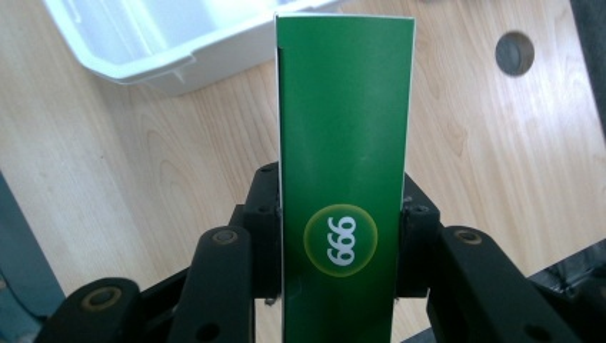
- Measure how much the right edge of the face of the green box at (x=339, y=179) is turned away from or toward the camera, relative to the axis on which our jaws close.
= 0 degrees
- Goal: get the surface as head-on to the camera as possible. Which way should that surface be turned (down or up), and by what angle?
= turn it up by 14 degrees
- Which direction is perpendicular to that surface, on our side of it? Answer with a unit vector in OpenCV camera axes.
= [0.00, 0.21, -0.98]
